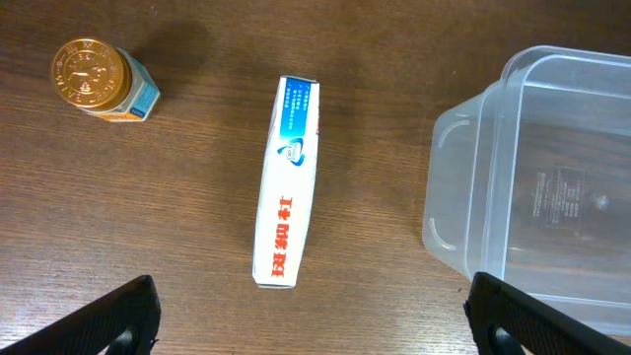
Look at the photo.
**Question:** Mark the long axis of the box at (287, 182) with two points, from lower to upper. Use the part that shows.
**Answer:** (273, 287) and (301, 78)

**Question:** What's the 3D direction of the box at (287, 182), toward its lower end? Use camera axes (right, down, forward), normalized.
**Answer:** x=-0.14, y=0.99, z=0.01

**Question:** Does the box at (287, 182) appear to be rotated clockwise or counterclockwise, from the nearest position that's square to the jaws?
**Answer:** Clockwise

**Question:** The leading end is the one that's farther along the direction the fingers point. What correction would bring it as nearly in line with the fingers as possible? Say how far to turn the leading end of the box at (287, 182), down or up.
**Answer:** Turn it down by 65°

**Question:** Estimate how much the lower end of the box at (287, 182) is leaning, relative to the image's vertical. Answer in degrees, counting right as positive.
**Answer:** -8

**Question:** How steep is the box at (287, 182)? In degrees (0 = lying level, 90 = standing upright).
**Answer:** 2°

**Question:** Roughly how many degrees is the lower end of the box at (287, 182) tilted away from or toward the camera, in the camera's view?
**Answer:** Away by 3°

